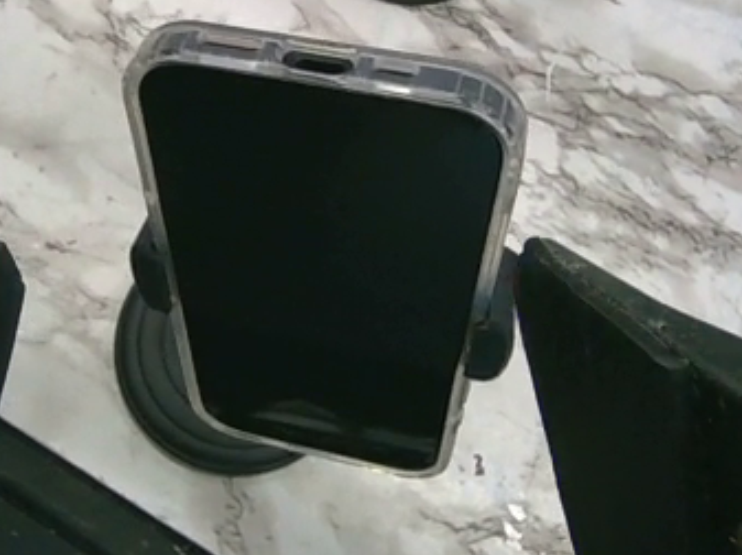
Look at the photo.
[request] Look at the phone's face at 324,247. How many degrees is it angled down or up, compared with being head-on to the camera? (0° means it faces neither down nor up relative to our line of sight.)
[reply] 50° down
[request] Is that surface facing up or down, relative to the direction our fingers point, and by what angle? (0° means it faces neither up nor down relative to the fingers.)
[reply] 6° up
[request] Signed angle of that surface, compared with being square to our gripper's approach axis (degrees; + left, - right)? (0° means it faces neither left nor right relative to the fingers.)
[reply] 15
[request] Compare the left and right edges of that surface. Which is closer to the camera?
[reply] Right
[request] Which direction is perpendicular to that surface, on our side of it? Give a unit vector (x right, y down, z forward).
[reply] (-0.19, 0.77, -0.61)
